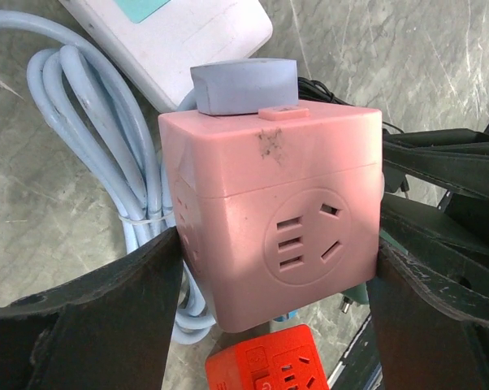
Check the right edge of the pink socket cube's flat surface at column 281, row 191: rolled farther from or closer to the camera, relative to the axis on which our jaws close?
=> Farther.
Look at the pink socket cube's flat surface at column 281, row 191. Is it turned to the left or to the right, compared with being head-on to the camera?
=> Right.
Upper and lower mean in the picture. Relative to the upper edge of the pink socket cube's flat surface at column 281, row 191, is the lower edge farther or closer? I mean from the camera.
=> Farther.
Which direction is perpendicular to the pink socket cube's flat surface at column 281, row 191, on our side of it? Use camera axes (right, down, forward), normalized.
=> x=0.33, y=0.27, z=-0.91
